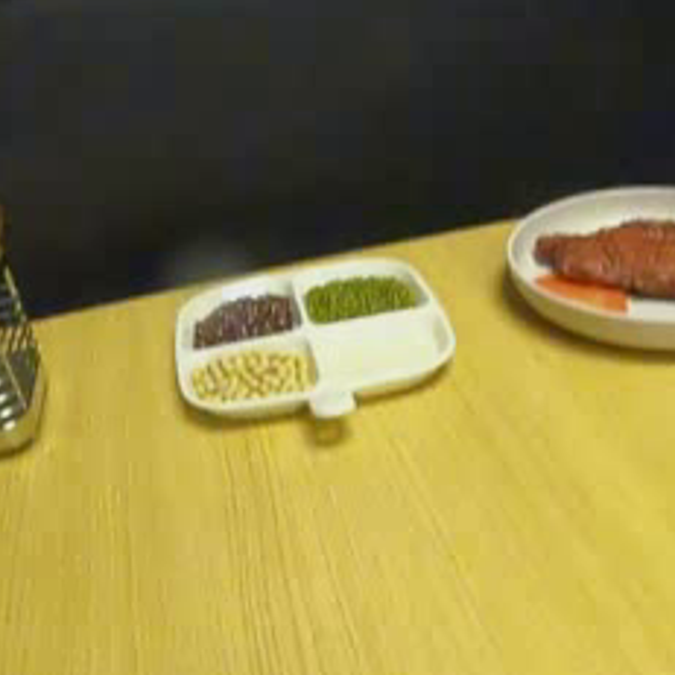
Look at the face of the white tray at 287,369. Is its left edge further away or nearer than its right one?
further away
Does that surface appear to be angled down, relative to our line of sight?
nope
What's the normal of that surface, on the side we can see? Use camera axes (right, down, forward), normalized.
(-0.14, -0.85, -0.51)
